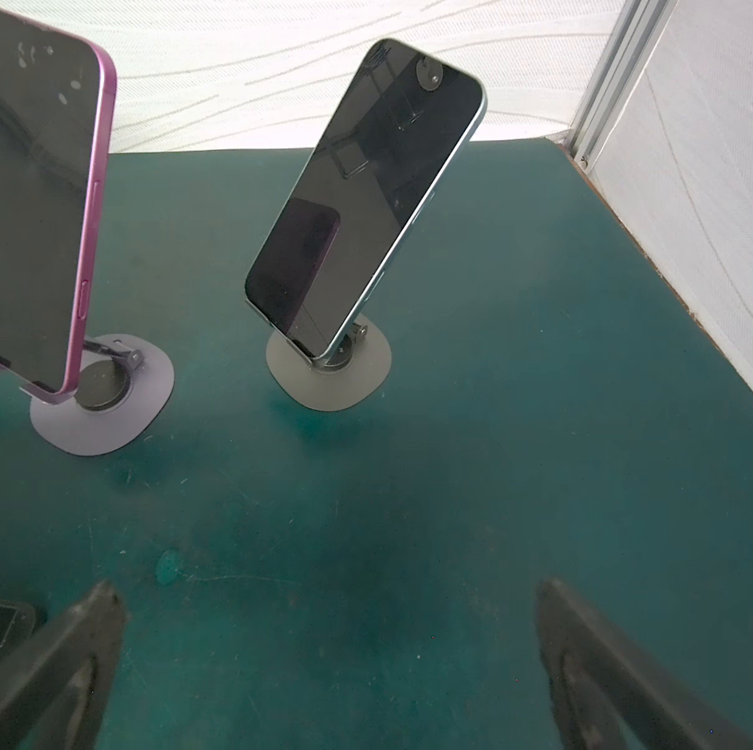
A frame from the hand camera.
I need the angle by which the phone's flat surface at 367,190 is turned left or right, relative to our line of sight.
left by 24°
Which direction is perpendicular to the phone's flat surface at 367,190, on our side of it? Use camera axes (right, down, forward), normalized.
x=-0.37, y=0.02, z=-0.93
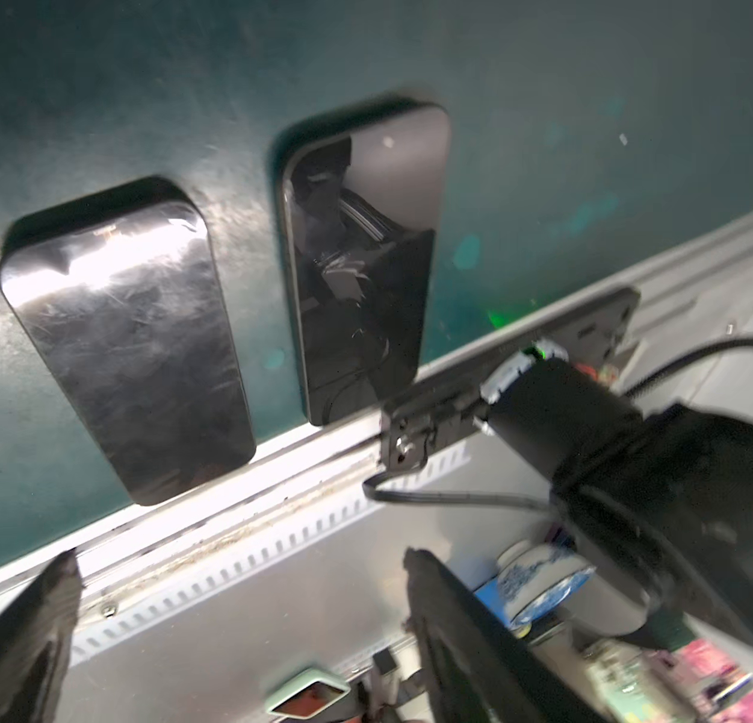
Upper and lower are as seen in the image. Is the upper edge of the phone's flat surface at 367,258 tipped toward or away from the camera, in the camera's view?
toward the camera
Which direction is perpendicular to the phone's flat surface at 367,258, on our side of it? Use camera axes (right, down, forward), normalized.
x=0.54, y=0.58, z=-0.60
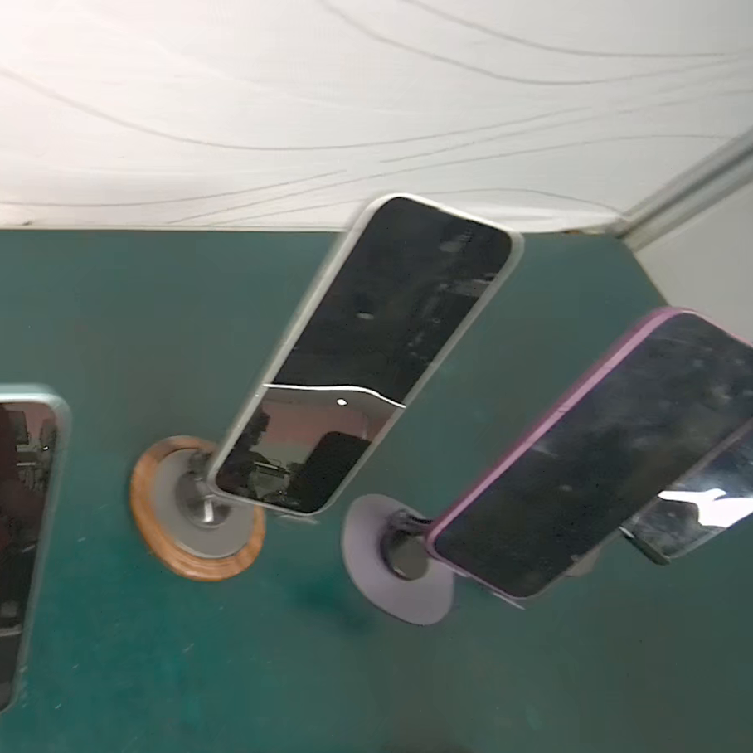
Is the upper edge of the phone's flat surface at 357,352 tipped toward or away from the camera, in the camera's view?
toward the camera
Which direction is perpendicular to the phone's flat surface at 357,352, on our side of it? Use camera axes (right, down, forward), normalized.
x=0.44, y=0.43, z=-0.79
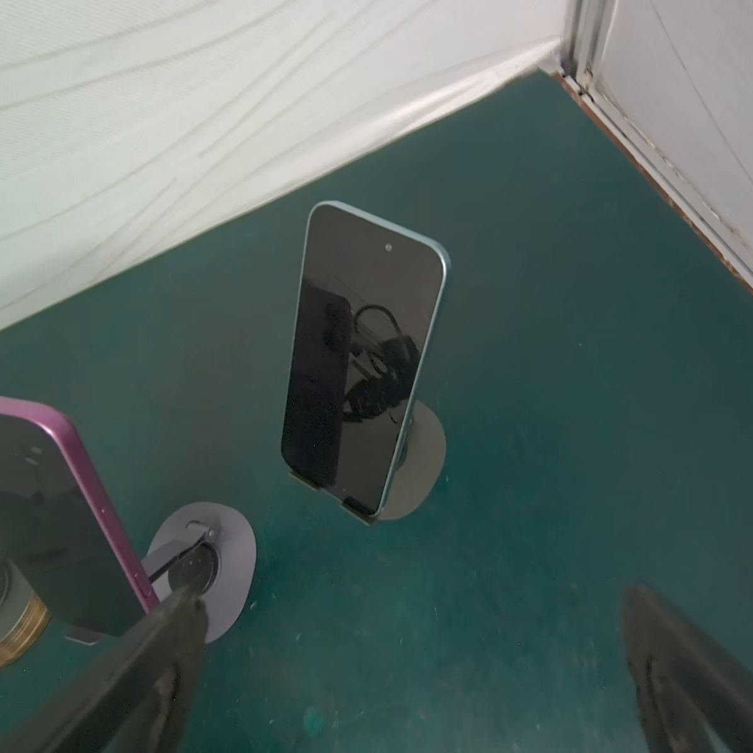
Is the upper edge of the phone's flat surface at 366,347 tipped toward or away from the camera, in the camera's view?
toward the camera
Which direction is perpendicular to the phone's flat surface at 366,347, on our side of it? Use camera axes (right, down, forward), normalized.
x=-0.48, y=0.38, z=-0.79
